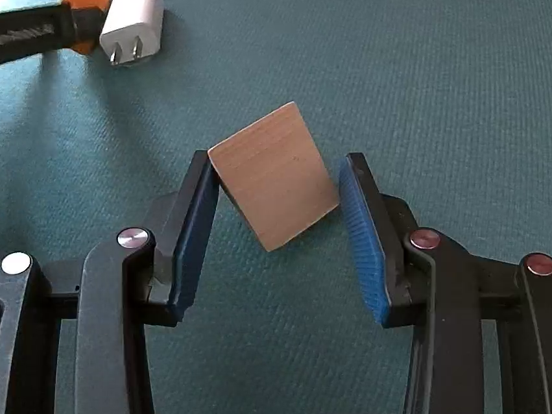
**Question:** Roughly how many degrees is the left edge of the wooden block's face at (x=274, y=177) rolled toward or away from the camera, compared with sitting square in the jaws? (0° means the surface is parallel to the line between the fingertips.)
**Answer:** Toward by 17 degrees

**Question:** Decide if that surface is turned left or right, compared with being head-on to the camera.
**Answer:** Right

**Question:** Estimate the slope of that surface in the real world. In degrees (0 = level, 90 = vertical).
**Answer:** 47 degrees

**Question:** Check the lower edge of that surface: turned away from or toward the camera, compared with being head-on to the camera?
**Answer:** Away

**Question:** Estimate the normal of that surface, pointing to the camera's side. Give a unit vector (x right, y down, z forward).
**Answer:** [0.30, 0.24, -0.93]

